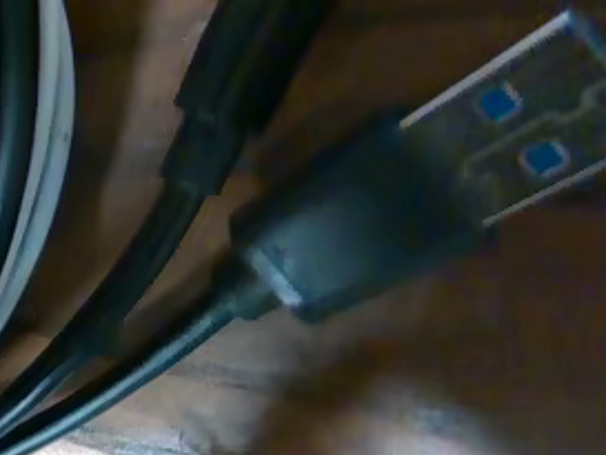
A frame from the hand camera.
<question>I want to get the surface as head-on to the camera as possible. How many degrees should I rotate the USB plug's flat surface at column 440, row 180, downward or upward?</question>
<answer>turn it 2° upward</answer>
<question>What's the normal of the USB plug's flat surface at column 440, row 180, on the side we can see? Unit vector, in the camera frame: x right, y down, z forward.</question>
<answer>x=-0.09, y=0.08, z=-0.99</answer>
